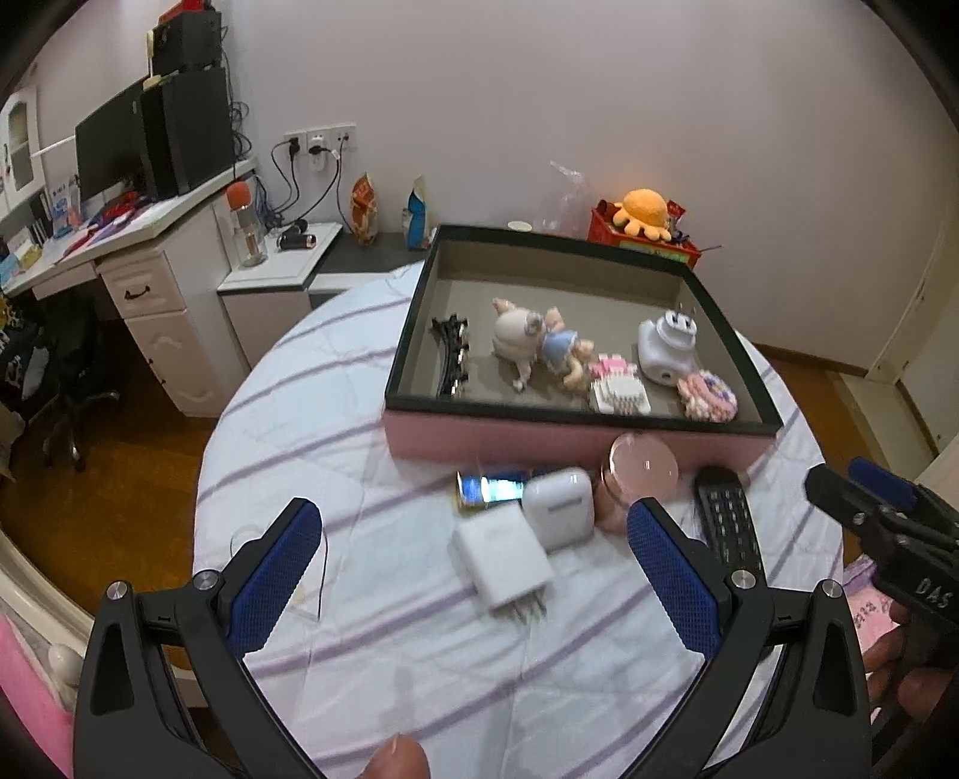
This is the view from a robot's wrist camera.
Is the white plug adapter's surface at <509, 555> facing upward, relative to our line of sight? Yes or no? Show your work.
Normal (right, down, forward): [0.12, -0.66, -0.74]
Result: Yes.
